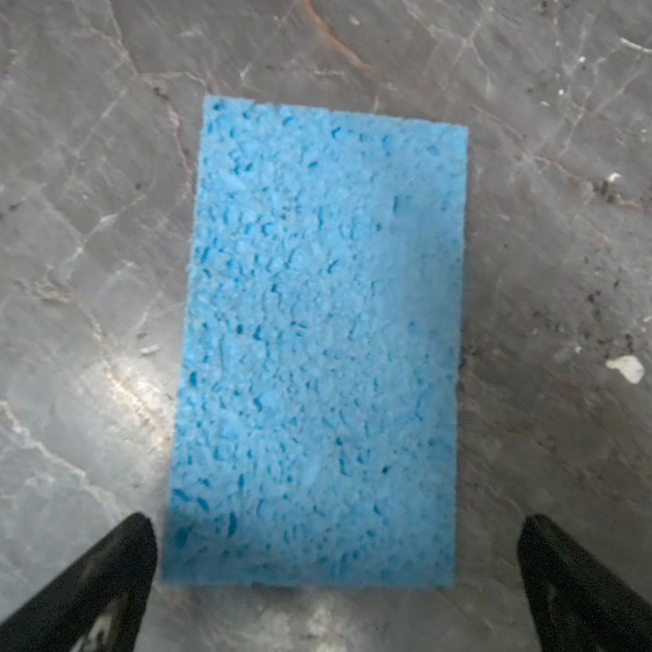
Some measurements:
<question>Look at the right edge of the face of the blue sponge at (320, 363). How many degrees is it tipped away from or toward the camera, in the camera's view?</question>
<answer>Away from the camera by 2°.</answer>
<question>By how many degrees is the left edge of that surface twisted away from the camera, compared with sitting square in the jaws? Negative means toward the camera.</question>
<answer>-4</answer>
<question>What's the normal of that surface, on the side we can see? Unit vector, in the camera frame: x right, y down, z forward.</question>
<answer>(0.05, -0.06, -1.00)</answer>
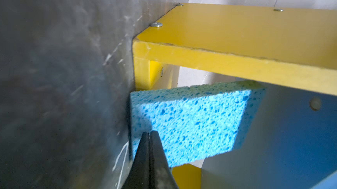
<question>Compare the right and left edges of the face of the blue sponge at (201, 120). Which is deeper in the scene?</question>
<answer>The right edge.</answer>
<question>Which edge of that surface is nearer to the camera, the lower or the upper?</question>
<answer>The upper edge.</answer>
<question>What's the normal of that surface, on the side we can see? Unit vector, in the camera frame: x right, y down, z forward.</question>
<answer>(0.36, 0.50, -0.79)</answer>
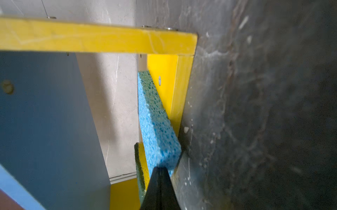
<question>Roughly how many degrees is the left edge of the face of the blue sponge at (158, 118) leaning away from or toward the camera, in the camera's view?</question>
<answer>Toward the camera by 3°.</answer>
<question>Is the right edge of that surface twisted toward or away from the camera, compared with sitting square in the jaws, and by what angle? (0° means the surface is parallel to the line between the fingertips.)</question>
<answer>Away from the camera by 3°.</answer>
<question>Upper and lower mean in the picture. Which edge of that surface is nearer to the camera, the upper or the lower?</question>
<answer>The lower edge.</answer>
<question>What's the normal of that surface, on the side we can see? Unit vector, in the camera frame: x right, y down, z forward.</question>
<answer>(0.09, -0.74, -0.66)</answer>
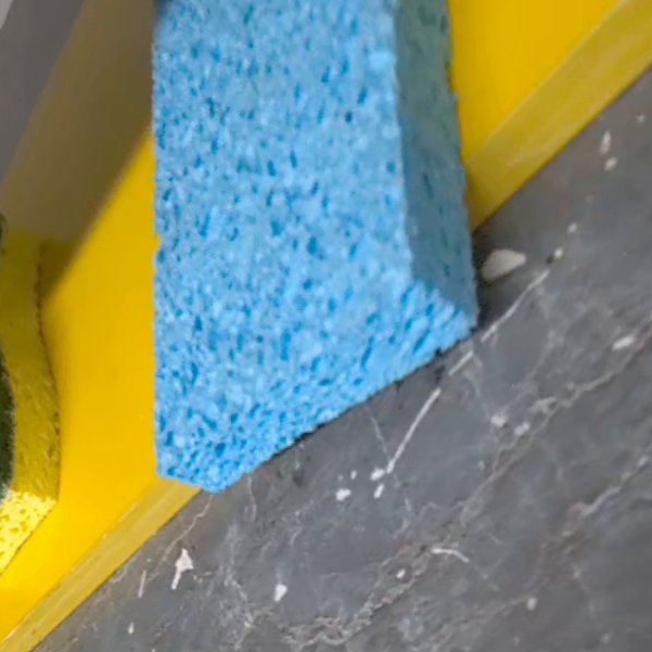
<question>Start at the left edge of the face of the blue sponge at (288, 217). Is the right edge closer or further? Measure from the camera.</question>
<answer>Closer.</answer>
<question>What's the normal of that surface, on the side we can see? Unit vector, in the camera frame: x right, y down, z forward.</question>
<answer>(-0.73, -0.37, -0.57)</answer>
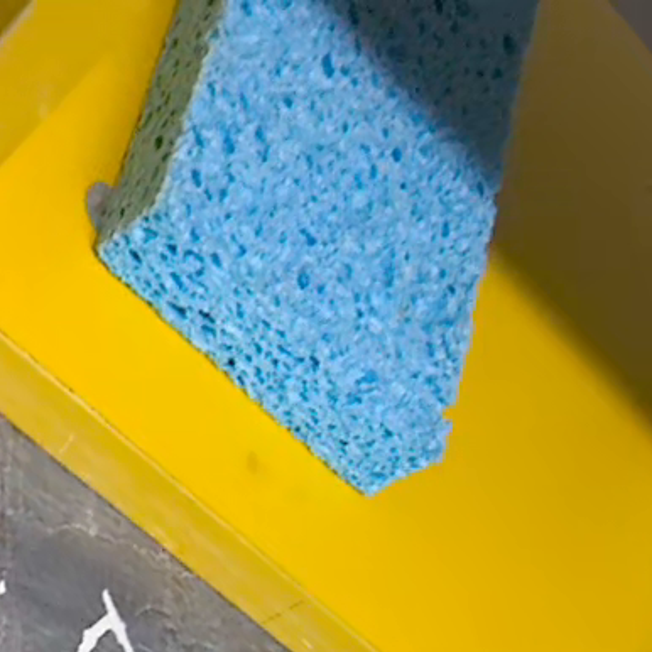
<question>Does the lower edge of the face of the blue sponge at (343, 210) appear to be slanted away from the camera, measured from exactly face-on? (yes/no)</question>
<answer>No.</answer>
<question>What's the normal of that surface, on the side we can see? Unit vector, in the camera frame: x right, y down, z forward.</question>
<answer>(0.76, -0.42, -0.50)</answer>
